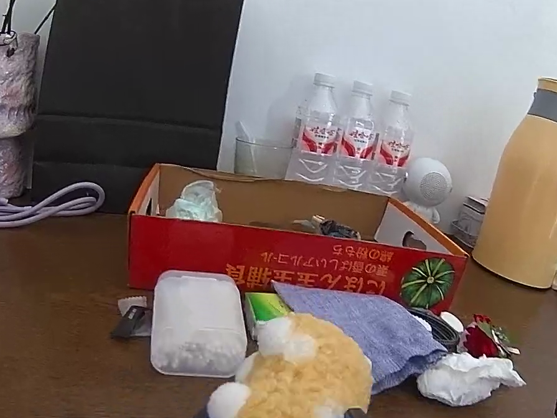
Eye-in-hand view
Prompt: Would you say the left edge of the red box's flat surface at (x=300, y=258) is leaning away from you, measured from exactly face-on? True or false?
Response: false

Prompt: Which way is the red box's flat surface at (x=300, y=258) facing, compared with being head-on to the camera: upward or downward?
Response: down

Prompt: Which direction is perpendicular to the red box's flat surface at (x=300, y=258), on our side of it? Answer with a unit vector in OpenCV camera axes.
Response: [0.13, 0.33, -0.93]

